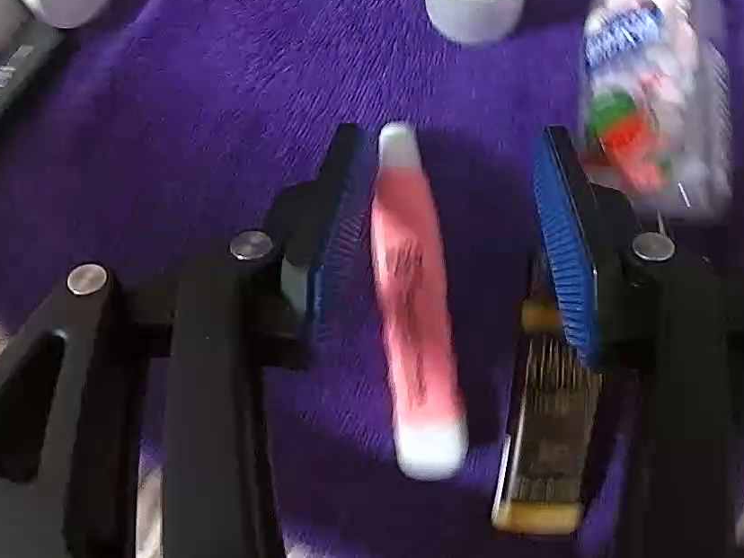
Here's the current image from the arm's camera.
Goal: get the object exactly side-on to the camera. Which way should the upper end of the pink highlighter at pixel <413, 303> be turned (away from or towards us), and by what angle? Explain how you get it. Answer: Ends: upper <394, 123>; lower <437, 479>
Axis, lower to upper (right, down, forward): x=-0.08, y=-1.00, z=-0.01
Result: turn it 4° away from us
